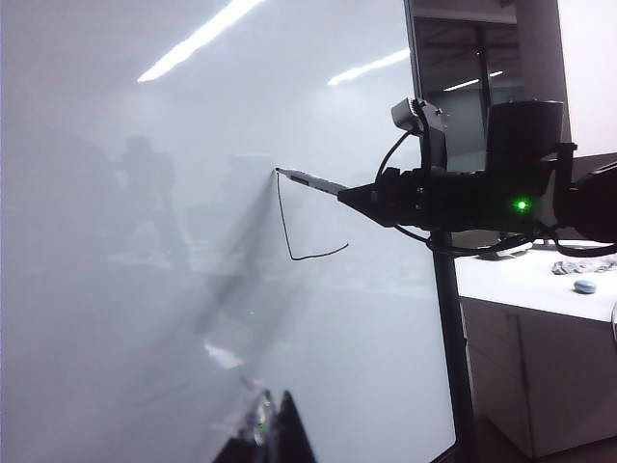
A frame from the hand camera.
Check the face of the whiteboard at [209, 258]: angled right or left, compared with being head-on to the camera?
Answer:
right
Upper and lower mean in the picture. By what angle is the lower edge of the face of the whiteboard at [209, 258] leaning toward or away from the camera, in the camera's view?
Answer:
away by 5 deg
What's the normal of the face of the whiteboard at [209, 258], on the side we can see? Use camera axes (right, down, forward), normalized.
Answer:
(0.62, 0.03, -0.78)
